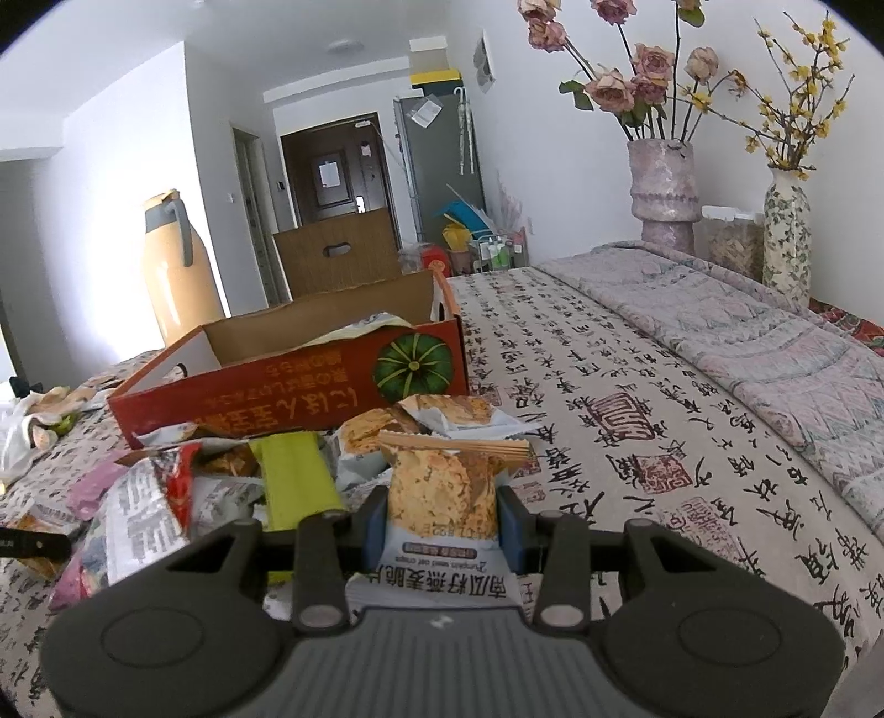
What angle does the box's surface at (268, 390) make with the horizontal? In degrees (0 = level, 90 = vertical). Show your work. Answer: Normal (right, down, forward): [0.09, 0.41, -0.91]
Up: [-0.17, -0.91, -0.38]
Result: 87 degrees
